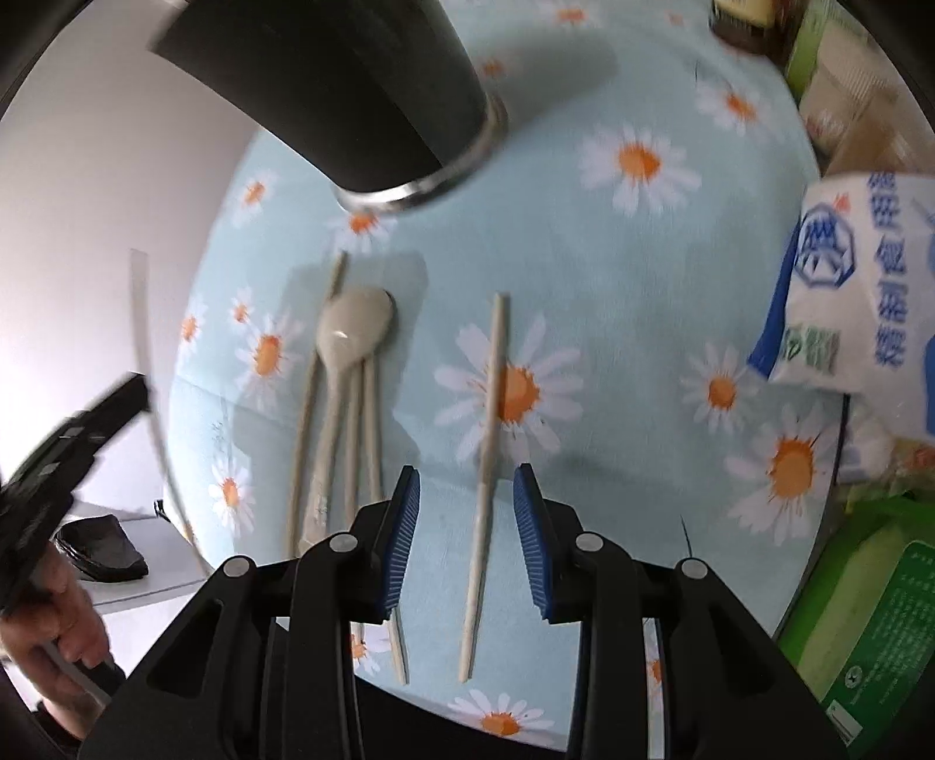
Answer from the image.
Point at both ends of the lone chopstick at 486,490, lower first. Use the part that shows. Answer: 463,682 and 502,293
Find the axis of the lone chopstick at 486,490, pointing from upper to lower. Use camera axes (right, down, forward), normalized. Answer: [-0.09, 0.99, -0.10]
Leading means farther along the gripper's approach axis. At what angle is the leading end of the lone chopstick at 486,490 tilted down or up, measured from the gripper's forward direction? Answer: 71° up
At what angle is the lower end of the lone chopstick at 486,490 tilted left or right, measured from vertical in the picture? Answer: 6° left
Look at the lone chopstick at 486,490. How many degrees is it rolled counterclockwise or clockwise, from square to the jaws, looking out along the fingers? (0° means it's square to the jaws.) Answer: 5° clockwise
